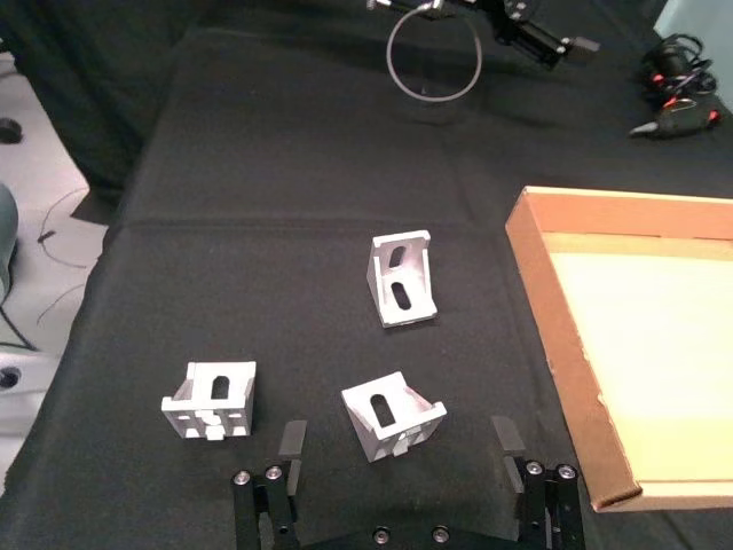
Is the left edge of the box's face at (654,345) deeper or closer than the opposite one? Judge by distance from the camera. Closer.
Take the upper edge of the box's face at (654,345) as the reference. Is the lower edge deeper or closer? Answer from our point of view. Closer.
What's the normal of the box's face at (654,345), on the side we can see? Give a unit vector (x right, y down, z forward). (0.14, -0.59, -0.79)
